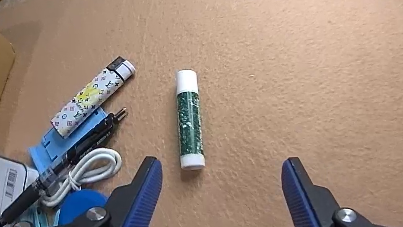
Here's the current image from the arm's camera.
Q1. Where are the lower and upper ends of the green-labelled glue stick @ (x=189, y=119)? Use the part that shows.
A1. (x=193, y=169) and (x=185, y=69)

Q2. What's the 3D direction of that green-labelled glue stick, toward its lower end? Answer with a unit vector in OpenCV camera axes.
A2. (0.08, 0.91, -0.41)

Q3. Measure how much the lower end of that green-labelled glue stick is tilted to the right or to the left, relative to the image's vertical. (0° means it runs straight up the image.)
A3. 4° right

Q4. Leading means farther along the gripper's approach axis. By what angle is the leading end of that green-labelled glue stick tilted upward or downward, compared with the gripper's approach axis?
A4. 48° up

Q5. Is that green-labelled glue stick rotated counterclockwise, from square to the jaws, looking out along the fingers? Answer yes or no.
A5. Yes

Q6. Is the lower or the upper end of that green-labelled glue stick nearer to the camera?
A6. Lower

